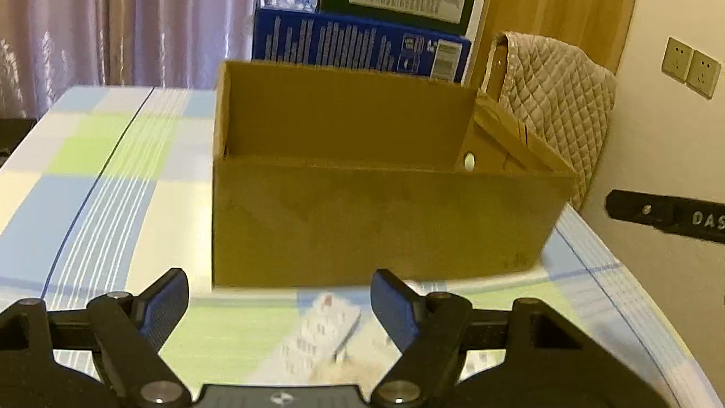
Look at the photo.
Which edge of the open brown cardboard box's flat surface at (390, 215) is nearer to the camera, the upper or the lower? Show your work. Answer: Normal (right, down, forward): [0.26, 0.63, -0.74]
Result: The upper edge.
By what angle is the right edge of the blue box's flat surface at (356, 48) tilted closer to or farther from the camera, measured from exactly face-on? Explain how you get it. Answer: Normal (right, down, forward): [0.23, 0.60, -0.77]
Result: 14° farther from the camera.
